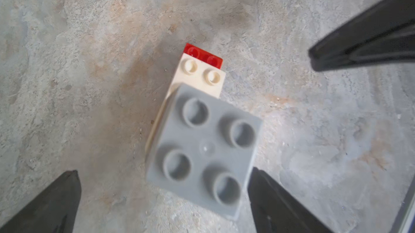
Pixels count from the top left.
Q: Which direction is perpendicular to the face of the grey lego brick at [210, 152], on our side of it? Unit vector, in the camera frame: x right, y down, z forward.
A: (0.23, 0.03, -0.97)
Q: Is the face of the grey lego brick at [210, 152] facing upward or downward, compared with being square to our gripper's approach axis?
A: Up
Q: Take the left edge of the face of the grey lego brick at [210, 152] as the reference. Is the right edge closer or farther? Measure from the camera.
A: Farther
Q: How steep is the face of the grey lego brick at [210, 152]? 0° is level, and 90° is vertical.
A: 5 deg
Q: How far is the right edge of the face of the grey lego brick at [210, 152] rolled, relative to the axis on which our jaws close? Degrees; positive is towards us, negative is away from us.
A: -2
